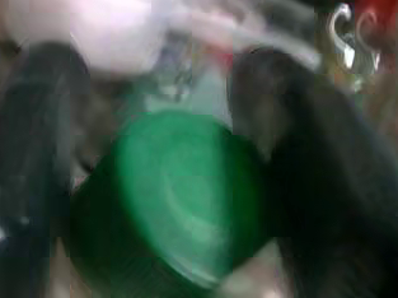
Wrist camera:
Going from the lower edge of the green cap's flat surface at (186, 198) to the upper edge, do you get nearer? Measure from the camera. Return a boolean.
false
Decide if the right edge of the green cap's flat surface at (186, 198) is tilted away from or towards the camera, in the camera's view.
away
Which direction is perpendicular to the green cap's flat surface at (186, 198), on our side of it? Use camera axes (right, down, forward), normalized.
[0.44, -0.53, -0.73]
